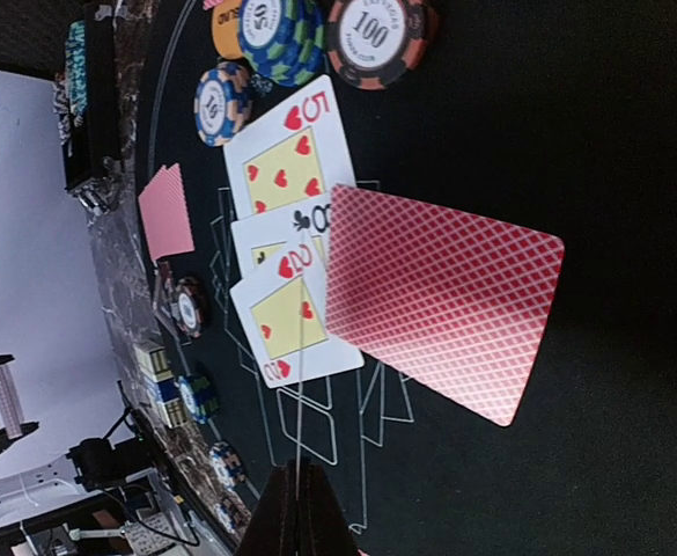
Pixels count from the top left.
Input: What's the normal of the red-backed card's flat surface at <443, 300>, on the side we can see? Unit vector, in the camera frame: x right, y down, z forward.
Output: x=-0.72, y=0.22, z=-0.66
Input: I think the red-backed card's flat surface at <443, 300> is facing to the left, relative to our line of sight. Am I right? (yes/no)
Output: yes
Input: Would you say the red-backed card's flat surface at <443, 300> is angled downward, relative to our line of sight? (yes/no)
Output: yes
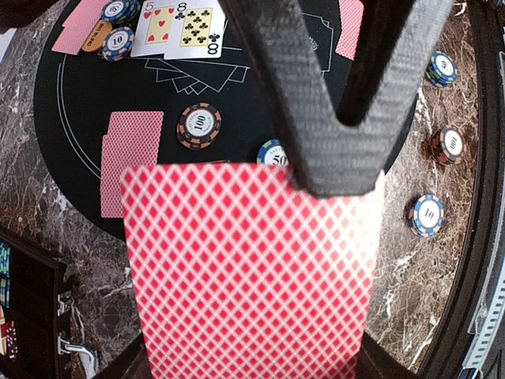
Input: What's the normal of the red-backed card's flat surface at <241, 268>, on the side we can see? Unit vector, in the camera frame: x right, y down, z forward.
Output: x=-0.02, y=0.17, z=-0.99
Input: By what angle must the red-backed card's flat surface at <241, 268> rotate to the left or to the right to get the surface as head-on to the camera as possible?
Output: turn it 3° to the right
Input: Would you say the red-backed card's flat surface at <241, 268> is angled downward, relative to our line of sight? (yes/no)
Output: yes
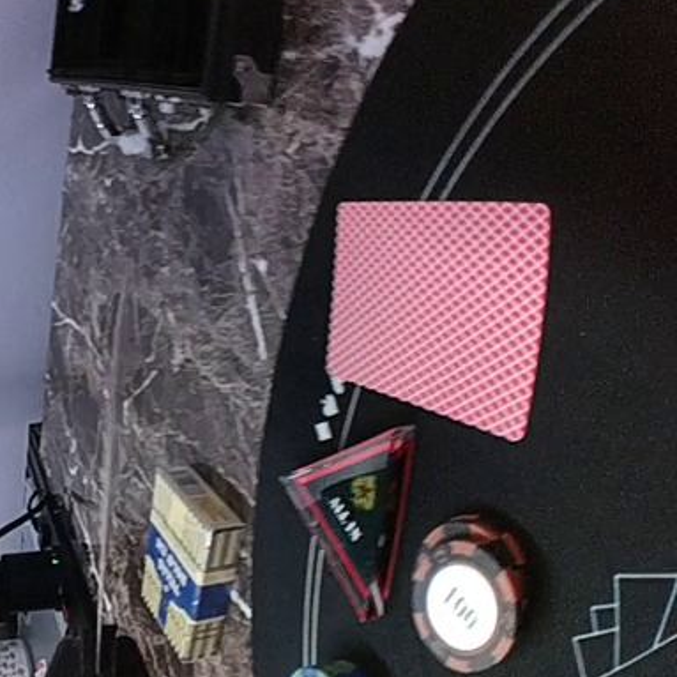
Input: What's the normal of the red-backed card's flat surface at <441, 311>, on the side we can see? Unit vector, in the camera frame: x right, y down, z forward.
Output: x=-0.76, y=0.02, z=-0.65
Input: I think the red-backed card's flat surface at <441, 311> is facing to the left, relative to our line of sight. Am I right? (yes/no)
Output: yes
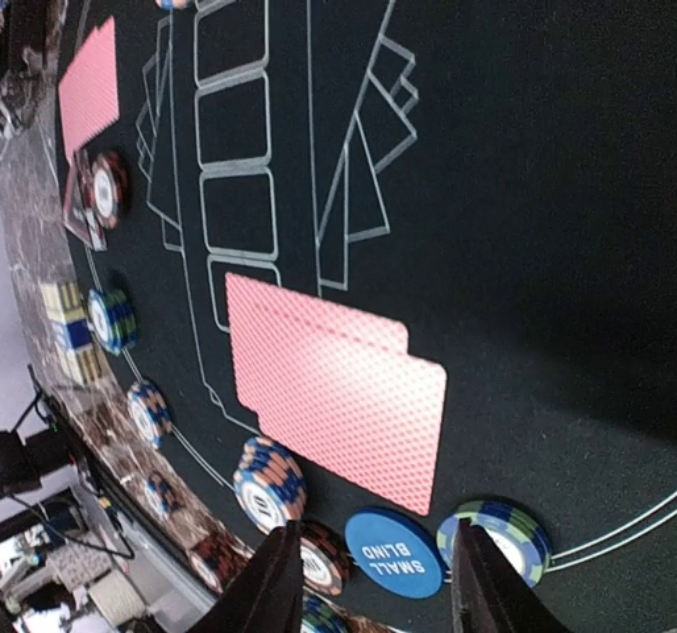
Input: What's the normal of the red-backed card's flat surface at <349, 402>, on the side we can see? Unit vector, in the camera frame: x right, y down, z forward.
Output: x=-0.63, y=0.29, z=-0.72
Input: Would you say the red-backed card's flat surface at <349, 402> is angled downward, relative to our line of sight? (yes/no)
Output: yes
